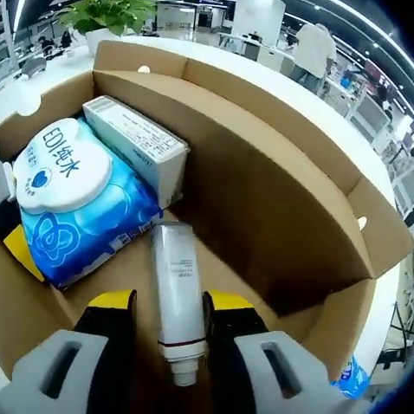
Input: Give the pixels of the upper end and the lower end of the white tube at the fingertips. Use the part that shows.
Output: (173, 222) and (186, 385)
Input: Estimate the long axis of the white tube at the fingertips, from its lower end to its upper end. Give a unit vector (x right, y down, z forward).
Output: (-0.18, -0.87, 0.47)
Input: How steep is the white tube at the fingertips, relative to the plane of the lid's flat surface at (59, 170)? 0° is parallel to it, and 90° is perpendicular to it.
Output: 0 degrees.
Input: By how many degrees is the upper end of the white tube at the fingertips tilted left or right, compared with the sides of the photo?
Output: Left by 5 degrees.
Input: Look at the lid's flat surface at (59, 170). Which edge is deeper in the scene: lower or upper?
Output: The upper edge.
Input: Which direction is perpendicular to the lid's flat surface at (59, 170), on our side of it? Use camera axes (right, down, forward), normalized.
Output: (0.19, -0.49, -0.85)
